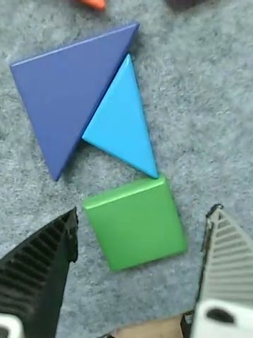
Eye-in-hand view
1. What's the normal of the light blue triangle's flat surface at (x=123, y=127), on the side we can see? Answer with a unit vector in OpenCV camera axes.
x=0.06, y=0.34, z=-0.94
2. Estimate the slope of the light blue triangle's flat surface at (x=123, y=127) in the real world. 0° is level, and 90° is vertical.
1 degree.
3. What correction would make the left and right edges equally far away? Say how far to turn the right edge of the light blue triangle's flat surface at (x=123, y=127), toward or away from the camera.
Turn it toward the camera by 3 degrees.
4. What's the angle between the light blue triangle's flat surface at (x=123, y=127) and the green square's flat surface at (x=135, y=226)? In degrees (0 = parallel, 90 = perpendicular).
1 degree.
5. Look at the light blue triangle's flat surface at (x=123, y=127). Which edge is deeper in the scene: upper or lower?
Lower.
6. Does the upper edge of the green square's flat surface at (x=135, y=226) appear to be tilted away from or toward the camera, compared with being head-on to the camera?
Toward.
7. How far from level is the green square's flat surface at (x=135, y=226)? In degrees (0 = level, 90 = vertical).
1 degree.
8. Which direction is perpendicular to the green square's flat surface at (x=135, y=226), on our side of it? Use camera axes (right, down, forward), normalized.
x=0.05, y=0.35, z=-0.94
